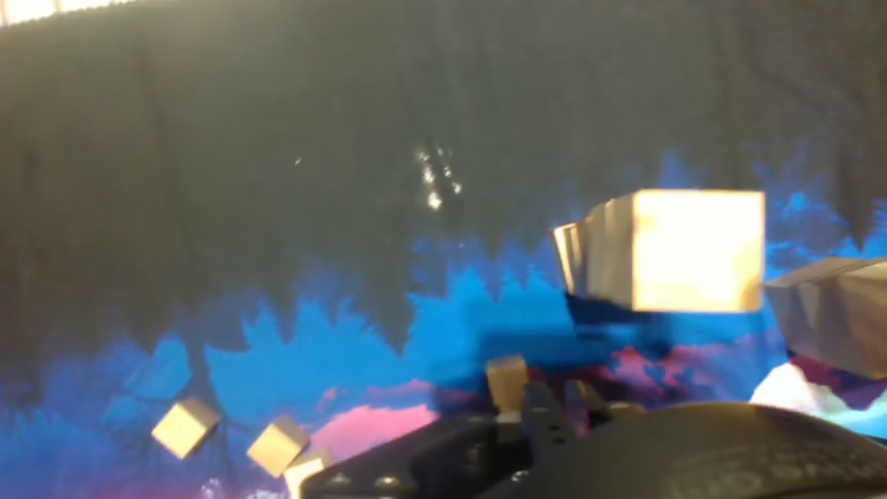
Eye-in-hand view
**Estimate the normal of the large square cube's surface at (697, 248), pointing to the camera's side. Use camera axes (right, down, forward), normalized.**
x=-0.03, y=0.03, z=-1.00

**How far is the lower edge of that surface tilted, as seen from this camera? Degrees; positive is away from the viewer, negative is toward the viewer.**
2

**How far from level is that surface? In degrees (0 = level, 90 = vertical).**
2°

